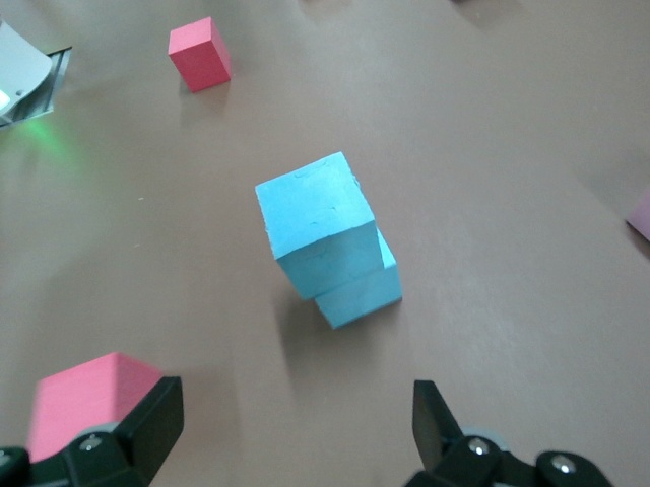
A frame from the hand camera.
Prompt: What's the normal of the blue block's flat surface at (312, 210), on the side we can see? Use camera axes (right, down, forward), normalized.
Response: [-0.22, -0.50, -0.84]

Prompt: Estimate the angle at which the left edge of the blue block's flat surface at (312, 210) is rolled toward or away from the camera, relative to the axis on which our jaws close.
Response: 12° away

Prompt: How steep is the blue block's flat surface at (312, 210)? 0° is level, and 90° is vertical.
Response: 1°

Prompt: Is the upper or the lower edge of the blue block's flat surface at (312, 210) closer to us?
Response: lower

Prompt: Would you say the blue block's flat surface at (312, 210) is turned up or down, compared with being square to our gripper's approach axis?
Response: up

